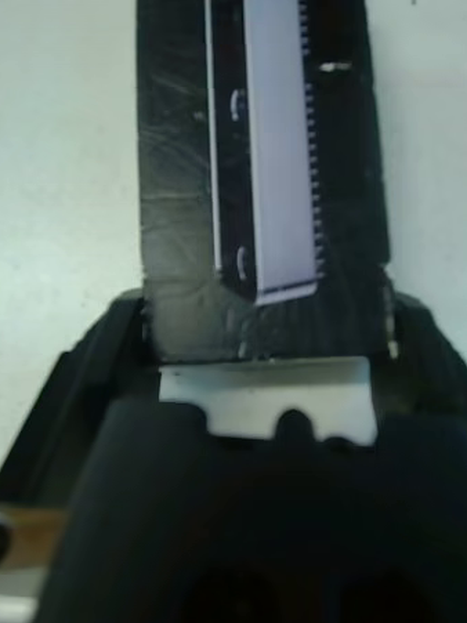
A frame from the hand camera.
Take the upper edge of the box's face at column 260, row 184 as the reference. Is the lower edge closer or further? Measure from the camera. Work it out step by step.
Normal (right, down, forward): x=-0.08, y=-0.13, z=-0.99
Result: closer

